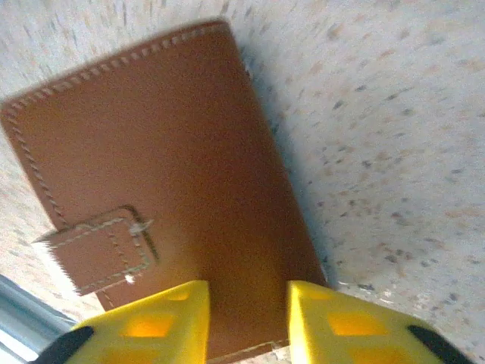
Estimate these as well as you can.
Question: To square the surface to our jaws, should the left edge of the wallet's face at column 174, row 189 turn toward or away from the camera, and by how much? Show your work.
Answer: Normal (right, down, forward): [0.07, 0.11, -0.99]
Line between the fingertips: [1.00, -0.01, -0.01]
Result: Turn it 5° away from the camera

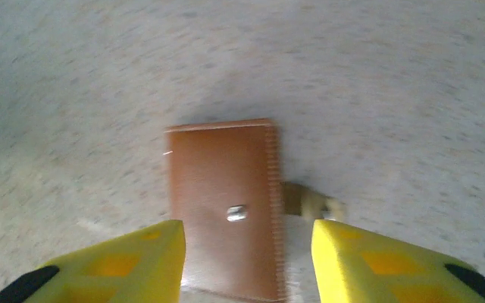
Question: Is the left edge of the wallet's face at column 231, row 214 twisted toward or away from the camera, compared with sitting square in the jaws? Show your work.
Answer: Normal (right, down, forward): [-0.37, 0.11, -0.92]
Line between the fingertips: [1.00, -0.01, -0.02]
Result: Away from the camera

